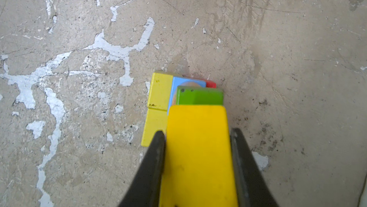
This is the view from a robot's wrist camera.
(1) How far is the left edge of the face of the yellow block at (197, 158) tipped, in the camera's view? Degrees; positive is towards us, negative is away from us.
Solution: 0
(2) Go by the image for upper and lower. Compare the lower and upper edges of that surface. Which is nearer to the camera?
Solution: The lower edge
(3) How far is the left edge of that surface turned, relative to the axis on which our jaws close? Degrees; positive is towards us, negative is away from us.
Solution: -2
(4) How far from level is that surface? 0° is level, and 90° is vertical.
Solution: 36°
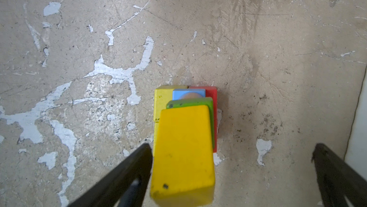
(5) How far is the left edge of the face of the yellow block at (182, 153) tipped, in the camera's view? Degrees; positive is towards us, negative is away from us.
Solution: -6
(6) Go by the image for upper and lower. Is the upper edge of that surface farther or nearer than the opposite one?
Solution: Farther
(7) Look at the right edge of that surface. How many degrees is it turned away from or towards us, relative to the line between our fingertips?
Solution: 8° away from us
